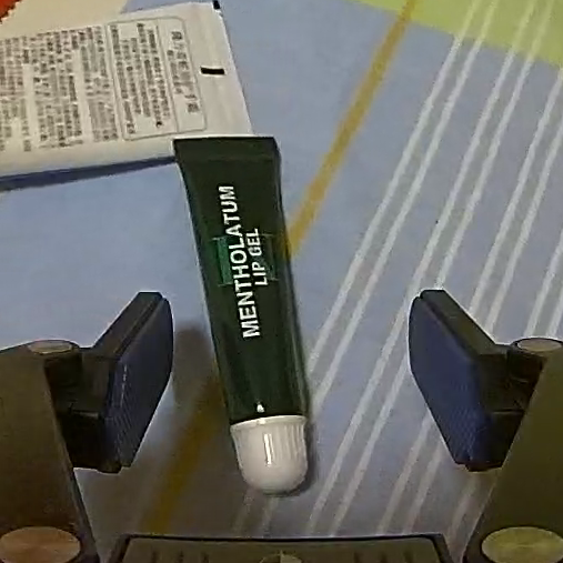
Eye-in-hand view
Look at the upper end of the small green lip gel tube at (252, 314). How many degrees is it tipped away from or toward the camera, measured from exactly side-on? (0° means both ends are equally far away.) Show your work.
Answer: Ends: upper (224, 132); lower (282, 495)
Axis, lower to upper (right, down, forward): [-0.16, -0.92, 0.35]
Result: away from the camera by 19 deg
